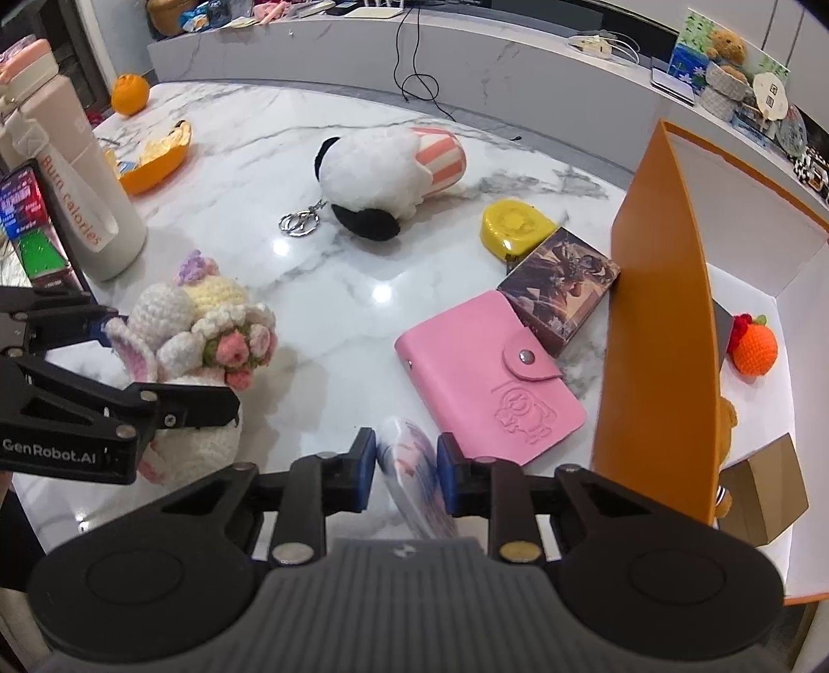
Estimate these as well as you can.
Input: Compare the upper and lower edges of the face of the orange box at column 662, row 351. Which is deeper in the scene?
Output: The upper edge
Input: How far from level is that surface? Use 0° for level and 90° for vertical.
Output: 90 degrees
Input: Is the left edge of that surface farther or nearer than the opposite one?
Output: Farther
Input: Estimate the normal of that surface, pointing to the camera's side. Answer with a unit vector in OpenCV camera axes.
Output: (-0.94, -0.29, 0.18)
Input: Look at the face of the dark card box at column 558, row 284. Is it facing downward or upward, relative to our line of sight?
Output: Upward
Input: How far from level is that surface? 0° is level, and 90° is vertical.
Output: 0 degrees
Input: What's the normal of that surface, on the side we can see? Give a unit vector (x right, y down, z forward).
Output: (-0.01, -0.50, -0.87)
